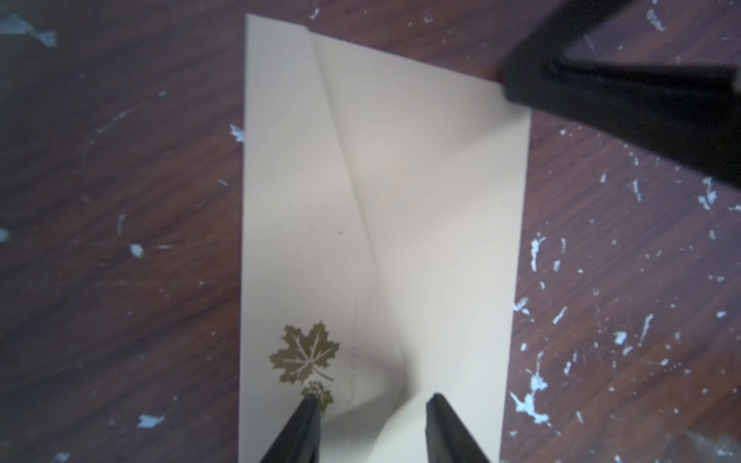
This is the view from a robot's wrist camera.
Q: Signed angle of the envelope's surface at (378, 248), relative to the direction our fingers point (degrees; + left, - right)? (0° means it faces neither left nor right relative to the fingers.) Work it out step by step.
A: Normal (right, down, forward): x=0.23, y=0.04, z=-0.97
Fingers: x=0.00, y=-0.42, z=0.91
Result: -14
